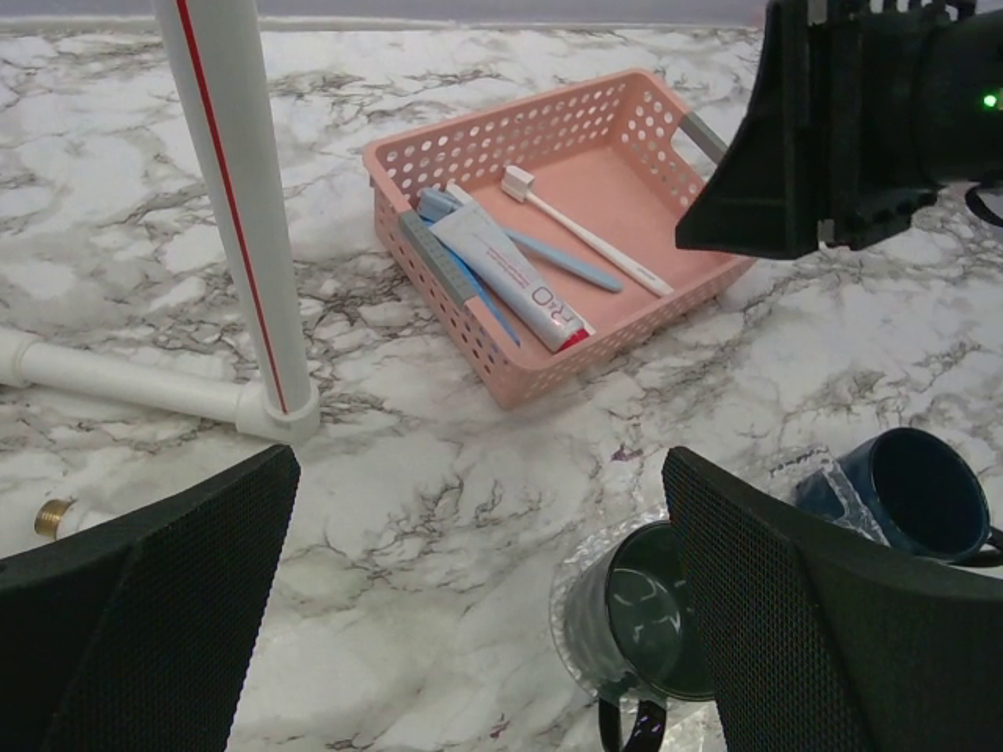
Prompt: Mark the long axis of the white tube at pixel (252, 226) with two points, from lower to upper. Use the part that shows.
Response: (294, 414) and (203, 0)

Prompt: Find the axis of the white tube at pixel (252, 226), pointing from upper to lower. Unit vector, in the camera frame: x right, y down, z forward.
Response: (-0.20, 0.46, 0.86)

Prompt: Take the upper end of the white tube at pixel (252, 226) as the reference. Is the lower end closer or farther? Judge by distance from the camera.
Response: Farther.

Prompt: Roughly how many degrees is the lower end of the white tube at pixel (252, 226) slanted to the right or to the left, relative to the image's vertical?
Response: 12° to the right.

